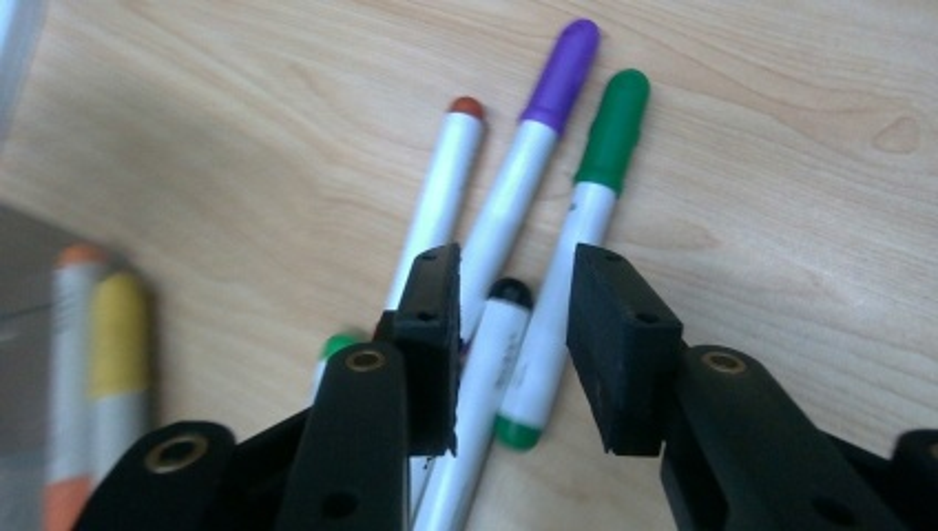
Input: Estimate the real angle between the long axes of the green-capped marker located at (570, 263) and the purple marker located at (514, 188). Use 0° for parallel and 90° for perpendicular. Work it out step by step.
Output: Ends: lower (510, 447); upper (631, 70)
Axis, upper to lower (right, down, forward): [-0.33, 0.93, -0.15]
Other ends: upper (586, 19); lower (450, 337)
Other axis, lower to upper: [0.39, -0.91, 0.12]
Result: 4 degrees.
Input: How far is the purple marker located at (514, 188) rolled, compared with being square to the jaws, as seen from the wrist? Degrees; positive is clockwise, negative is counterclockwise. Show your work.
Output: Ends: upper (586, 19); lower (450, 337)
Axis, lower to upper (right, down, forward): [0.39, -0.91, 0.12]
Fingers: [-0.01, -0.31, 0.95]
Result: 25
